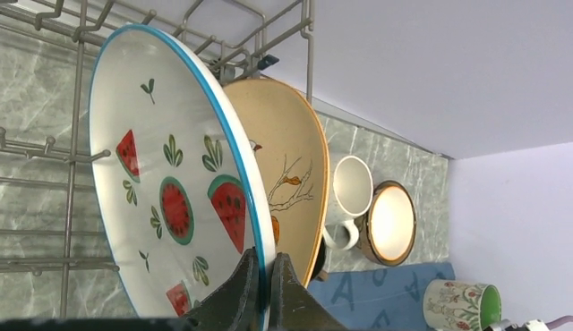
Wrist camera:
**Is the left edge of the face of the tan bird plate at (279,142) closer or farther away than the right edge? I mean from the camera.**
farther away

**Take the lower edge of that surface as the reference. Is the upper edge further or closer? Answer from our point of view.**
further

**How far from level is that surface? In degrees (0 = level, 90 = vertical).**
79 deg

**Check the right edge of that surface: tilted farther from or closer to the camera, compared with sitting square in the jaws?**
closer to the camera

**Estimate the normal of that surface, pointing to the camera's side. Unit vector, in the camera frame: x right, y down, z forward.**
[-0.64, -0.27, -0.72]

